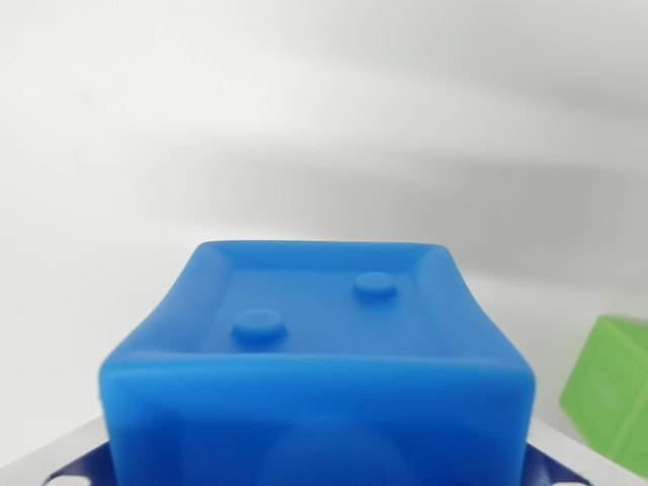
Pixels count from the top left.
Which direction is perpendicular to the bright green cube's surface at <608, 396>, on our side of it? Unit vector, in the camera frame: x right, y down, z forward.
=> (-0.96, -0.26, -0.09)
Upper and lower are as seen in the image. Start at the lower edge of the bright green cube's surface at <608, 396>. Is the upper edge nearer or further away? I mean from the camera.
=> Further away.
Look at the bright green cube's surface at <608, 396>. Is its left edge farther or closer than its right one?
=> Farther.
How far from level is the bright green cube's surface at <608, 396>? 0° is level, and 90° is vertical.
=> 88 degrees.
